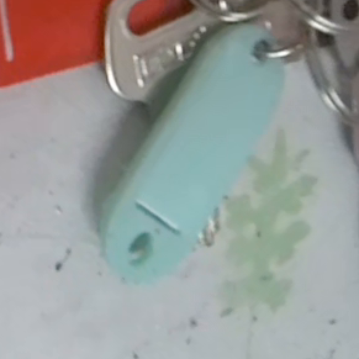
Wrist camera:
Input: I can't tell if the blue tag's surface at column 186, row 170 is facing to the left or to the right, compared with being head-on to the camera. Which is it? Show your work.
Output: Normal (right, down, forward): (0.63, 0.41, -0.66)
Result: Right
